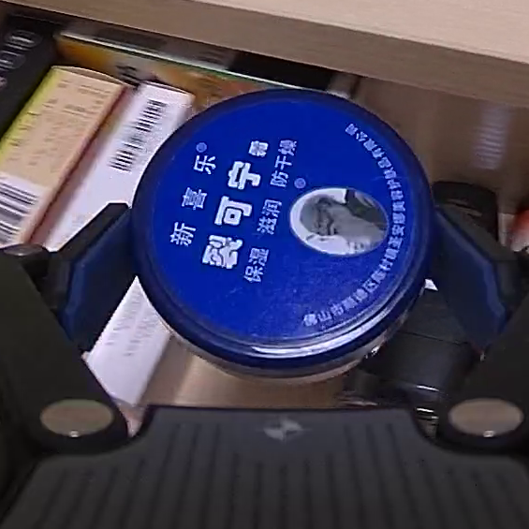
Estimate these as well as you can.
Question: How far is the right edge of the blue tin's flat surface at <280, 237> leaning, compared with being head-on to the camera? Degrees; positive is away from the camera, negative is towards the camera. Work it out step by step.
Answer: Normal (right, down, forward): (-0.10, -0.35, -0.93)
Result: -5

